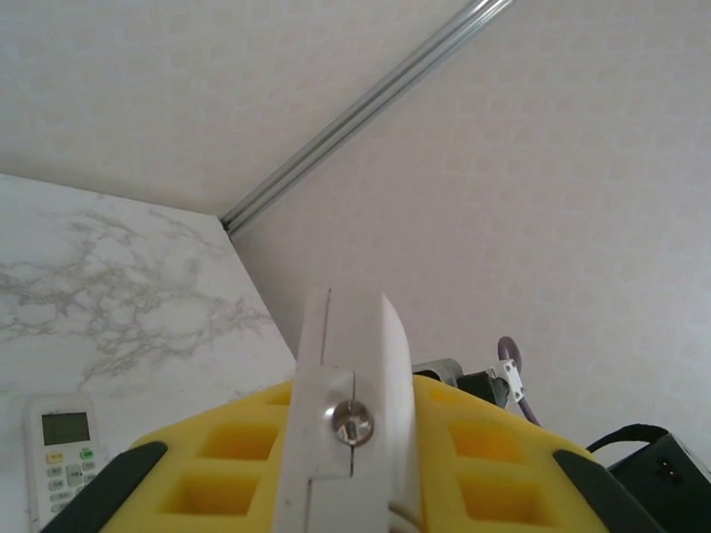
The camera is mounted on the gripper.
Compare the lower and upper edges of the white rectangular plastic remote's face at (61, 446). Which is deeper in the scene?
the upper edge

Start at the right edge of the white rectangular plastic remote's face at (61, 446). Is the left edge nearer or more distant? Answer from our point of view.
nearer

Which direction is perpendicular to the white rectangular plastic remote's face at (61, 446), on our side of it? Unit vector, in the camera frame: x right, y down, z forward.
[0.76, -0.57, -0.30]

